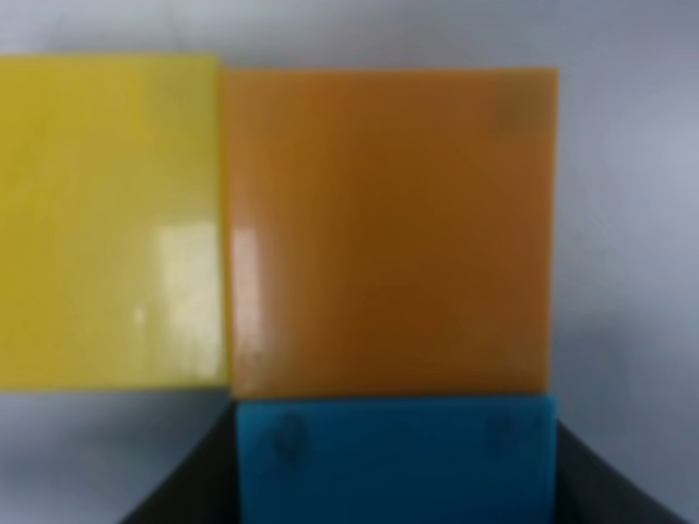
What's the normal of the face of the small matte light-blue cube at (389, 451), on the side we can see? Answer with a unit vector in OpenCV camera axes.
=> x=-0.01, y=0.10, z=-0.99
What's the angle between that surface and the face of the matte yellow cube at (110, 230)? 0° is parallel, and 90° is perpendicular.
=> 1 degree.
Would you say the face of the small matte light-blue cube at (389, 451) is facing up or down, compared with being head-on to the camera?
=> Down.
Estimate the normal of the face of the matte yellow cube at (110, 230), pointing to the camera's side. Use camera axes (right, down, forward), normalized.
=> x=0.00, y=0.12, z=-0.99
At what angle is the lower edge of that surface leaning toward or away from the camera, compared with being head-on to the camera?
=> Away from the camera by 4 degrees.
